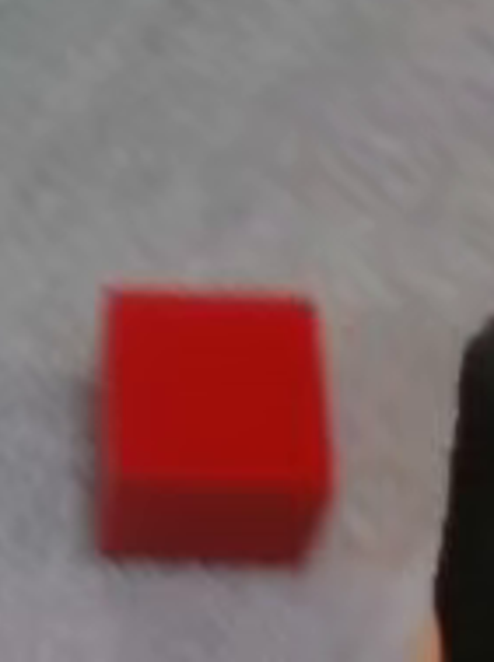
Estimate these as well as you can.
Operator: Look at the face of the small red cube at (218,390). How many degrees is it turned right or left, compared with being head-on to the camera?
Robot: Right by 6°.
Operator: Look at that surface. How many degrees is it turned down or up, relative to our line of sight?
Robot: Up by 25°.
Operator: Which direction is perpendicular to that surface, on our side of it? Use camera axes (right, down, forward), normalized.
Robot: x=0.11, y=-0.44, z=-0.89
